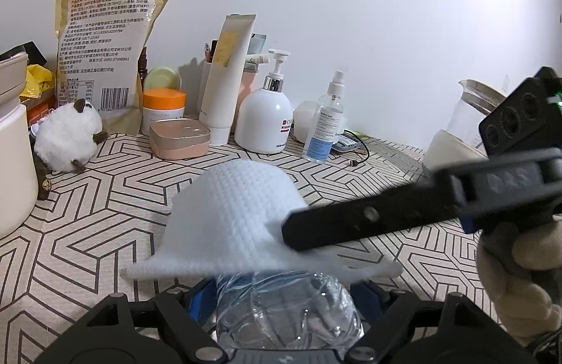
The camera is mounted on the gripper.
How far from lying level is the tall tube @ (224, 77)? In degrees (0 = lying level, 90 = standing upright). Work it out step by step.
Ends: upper (241, 12); lower (211, 146)
Axis, lower to upper (right, down, forward): (0.24, -0.90, -0.37)
Up: (0.24, -0.85, -0.46)
Result: 84°.
